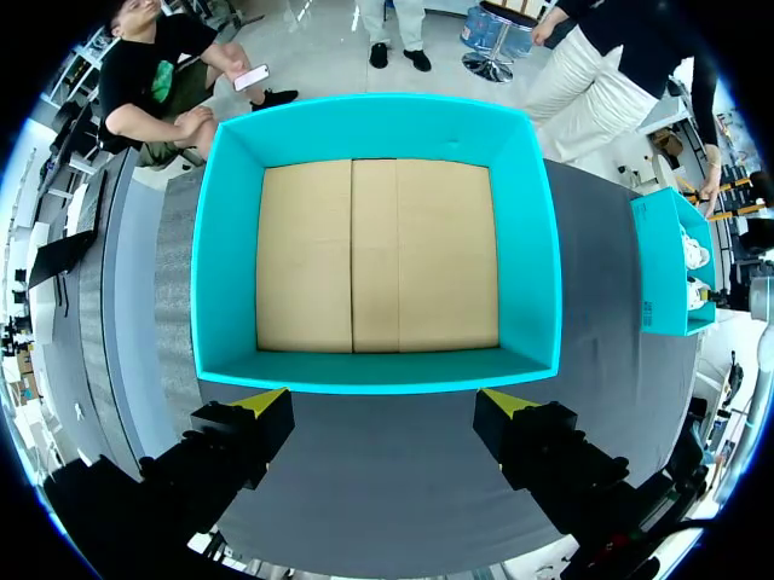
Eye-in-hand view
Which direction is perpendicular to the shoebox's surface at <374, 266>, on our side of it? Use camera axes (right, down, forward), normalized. (0.02, -0.03, -1.00)
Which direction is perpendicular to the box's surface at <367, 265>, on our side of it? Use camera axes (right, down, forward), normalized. (0.02, -0.03, -1.00)
